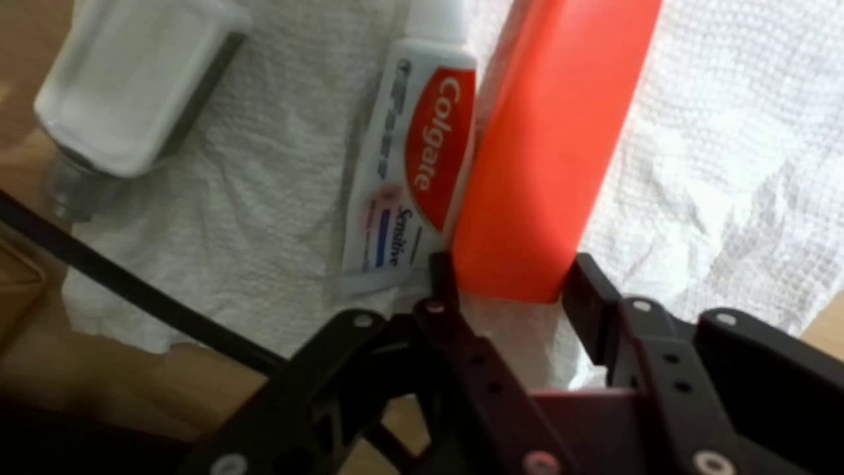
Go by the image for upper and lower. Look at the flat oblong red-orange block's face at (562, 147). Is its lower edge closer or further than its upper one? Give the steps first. Normal (right, down, forward): (0.11, 0.33, -0.94)
Result: further
